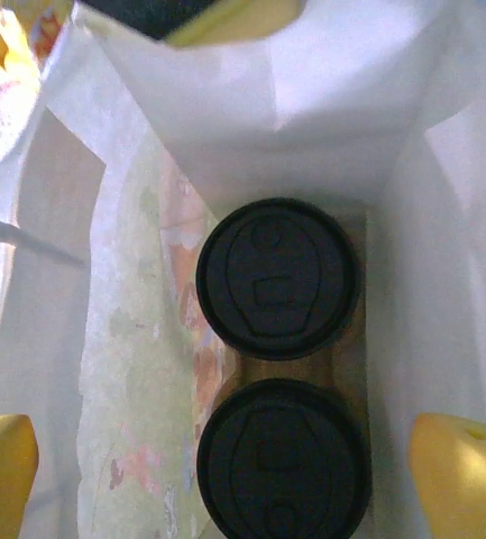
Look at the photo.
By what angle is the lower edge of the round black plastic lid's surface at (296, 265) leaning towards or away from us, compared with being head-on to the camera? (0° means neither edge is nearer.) towards us by 7°
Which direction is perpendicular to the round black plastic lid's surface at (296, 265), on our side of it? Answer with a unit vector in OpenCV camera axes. (-0.17, -0.11, -0.98)
